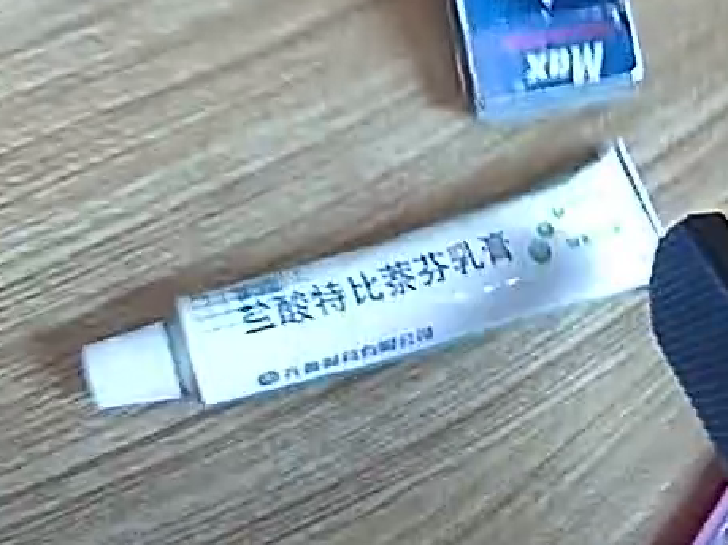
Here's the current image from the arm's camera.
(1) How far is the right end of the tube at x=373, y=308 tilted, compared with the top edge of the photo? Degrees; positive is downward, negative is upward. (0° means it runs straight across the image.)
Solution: -16
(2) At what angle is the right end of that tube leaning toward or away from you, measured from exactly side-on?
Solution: 11° away from me.
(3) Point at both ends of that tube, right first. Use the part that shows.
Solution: x=655, y=215 and x=85, y=378
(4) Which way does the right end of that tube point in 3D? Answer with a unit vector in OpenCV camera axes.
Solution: (0.95, -0.27, 0.18)
